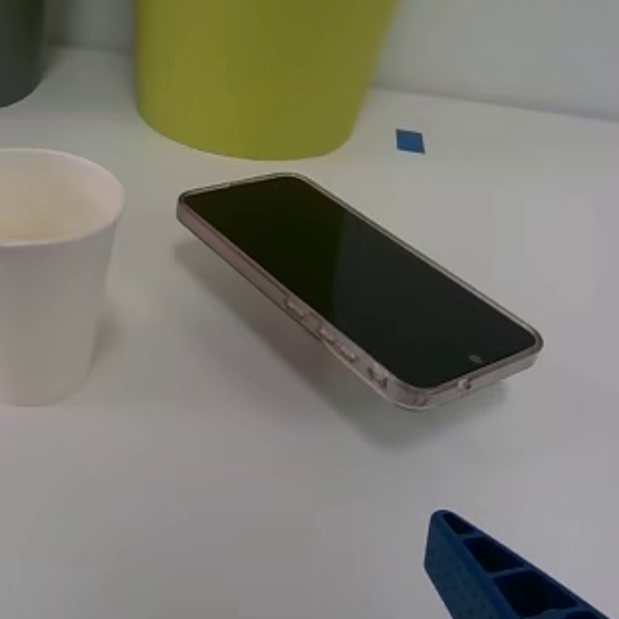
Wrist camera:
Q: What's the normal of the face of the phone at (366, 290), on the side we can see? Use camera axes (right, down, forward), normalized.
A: (0.20, -0.80, -0.56)
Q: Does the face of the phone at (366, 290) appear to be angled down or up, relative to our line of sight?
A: up
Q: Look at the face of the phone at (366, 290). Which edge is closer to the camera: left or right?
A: left
